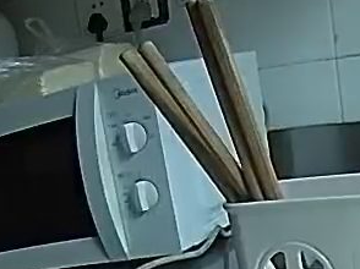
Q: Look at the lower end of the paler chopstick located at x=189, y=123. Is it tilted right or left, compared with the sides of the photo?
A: right
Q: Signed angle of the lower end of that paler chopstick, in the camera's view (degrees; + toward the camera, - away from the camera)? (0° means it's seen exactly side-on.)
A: 10
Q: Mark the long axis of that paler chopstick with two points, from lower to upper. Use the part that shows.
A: x=246, y=201 and x=131, y=48
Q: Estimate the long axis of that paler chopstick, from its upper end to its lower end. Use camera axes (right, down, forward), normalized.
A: x=0.58, y=0.80, z=-0.16
